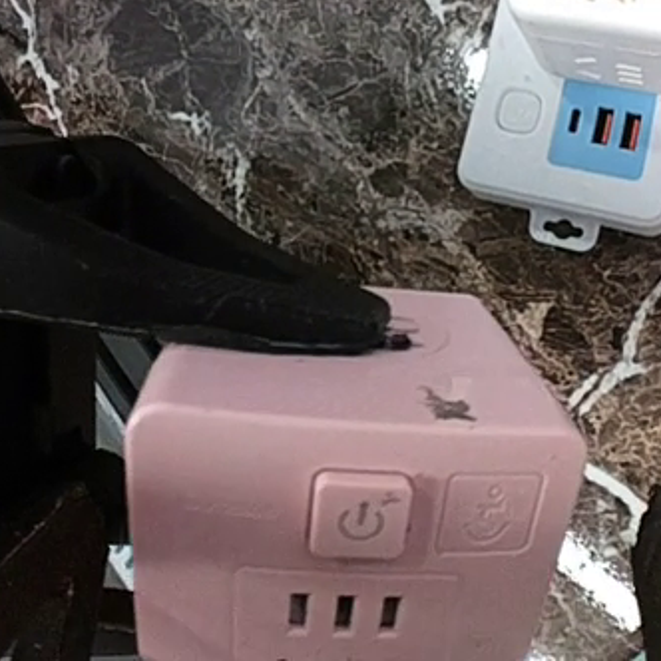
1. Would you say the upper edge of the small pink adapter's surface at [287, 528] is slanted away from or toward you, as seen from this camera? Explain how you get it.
Normal (right, down, forward): (0.02, 0.33, -0.95)
Result: toward
